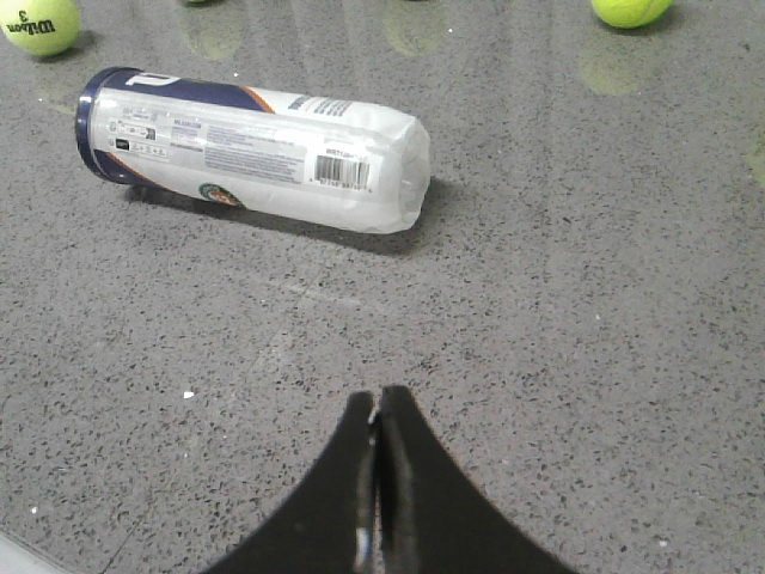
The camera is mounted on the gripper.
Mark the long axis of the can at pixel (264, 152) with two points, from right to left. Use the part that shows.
(428, 186) and (76, 113)
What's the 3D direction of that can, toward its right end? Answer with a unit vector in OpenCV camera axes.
[0.92, 0.25, -0.31]
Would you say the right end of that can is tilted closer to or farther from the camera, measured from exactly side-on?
Closer to the camera
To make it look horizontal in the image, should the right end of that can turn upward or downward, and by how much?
Turn it 12° upward
